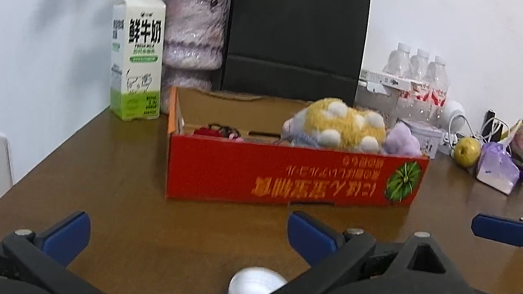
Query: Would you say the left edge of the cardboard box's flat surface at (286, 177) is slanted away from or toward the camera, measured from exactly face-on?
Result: toward
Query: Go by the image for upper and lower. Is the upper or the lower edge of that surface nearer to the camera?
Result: upper
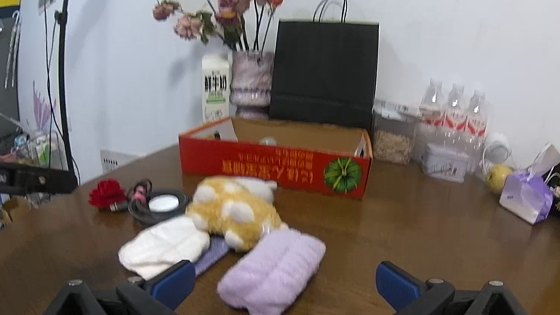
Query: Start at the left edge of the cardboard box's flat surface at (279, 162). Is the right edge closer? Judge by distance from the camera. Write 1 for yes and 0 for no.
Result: 1
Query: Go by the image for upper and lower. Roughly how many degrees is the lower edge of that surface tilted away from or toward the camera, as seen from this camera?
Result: away by 21 deg
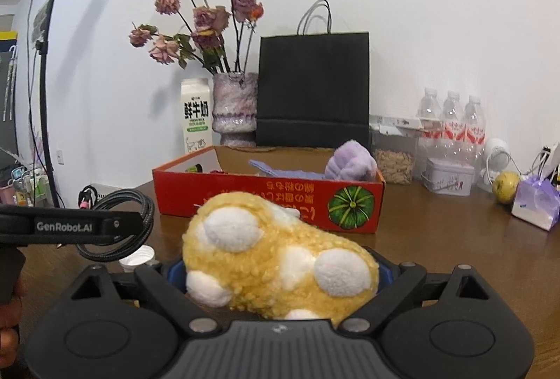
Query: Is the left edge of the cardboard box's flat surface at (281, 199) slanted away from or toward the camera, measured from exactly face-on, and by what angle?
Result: away by 12 deg
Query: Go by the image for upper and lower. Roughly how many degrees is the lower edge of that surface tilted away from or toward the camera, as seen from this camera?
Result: away by 24 deg
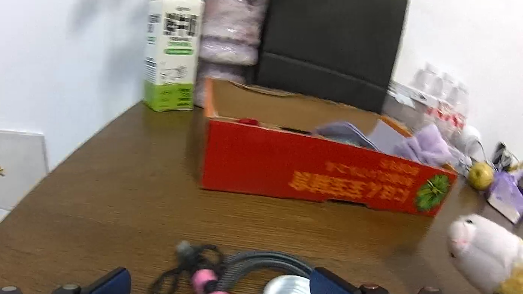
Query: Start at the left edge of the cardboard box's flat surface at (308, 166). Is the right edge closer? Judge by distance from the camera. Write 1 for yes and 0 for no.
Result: 0
